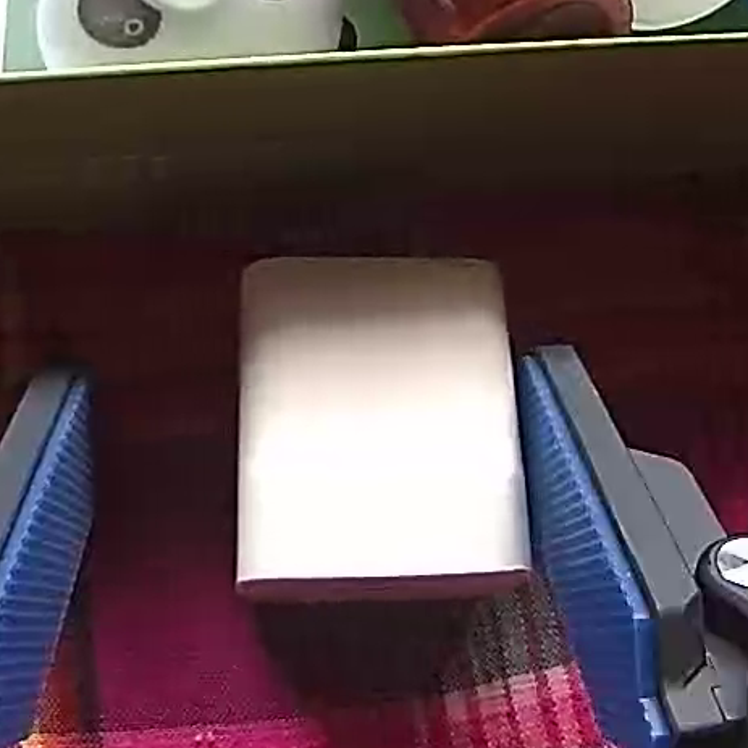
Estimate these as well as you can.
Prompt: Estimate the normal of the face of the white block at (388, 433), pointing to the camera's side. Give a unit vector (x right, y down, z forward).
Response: [0.11, -0.38, -0.92]

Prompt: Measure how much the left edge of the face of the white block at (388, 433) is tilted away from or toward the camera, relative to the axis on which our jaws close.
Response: toward by 2°

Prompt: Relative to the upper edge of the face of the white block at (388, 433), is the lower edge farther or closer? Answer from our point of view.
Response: closer

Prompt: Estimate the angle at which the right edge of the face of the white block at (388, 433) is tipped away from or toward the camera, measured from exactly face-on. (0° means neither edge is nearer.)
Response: away by 7°

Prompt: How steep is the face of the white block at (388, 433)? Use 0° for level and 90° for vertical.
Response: 1°

